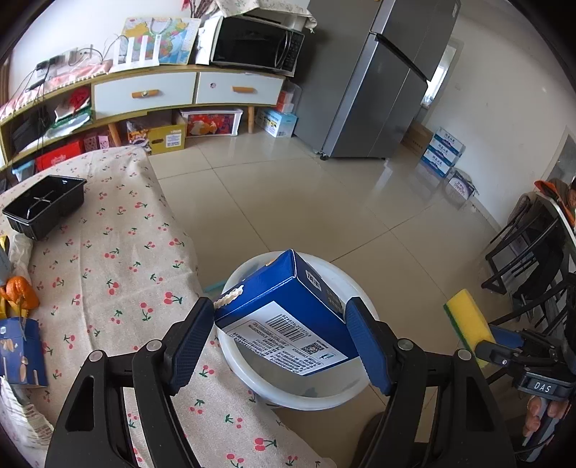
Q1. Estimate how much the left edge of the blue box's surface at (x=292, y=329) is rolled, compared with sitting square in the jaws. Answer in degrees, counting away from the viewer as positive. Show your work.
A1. Normal (right, down, forward): (0.01, 0.47, -0.88)
Line between the fingertips: (1.00, 0.01, 0.04)
Result: 2

